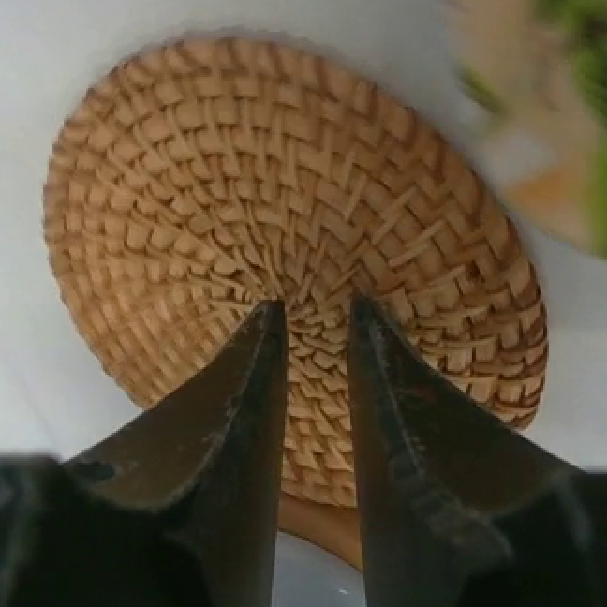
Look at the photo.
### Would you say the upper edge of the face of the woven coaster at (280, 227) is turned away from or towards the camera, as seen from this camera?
towards

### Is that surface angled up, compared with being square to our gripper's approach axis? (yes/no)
yes

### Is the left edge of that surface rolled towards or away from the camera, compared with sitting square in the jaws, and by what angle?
22 degrees away

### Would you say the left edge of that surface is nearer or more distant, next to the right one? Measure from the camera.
more distant

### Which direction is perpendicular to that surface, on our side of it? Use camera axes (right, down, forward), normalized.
[-0.40, 0.54, -0.74]

